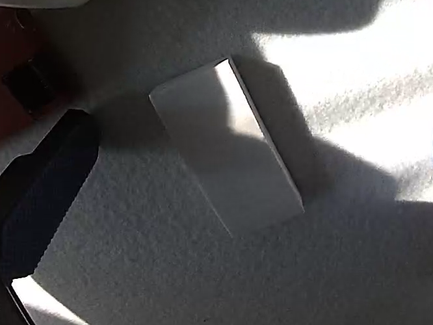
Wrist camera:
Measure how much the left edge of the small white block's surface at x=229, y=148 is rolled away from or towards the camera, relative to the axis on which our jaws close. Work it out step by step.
Normal (right, down, forward): (-0.14, 0.50, -0.86)
Line between the fingertips: (0.99, 0.03, -0.11)
Result: away by 2 degrees
